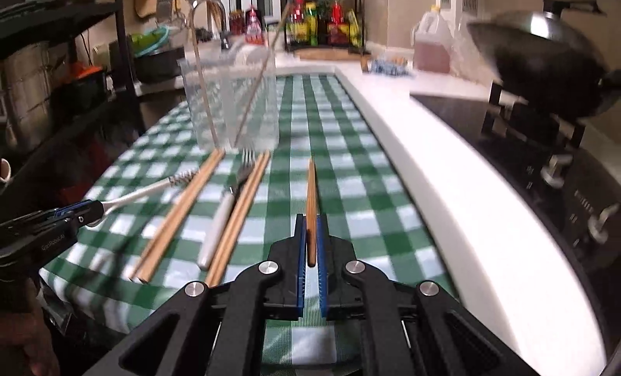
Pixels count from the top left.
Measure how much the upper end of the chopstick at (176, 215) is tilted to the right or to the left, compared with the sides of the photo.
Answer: 33 degrees to the right
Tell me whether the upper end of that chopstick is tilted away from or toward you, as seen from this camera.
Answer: away from me
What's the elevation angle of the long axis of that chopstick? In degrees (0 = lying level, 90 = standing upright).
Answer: 1 degree
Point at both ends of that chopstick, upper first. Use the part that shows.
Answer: (222, 149) and (136, 283)
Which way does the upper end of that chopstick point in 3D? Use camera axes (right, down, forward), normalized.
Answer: [0.08, -0.61, 0.79]
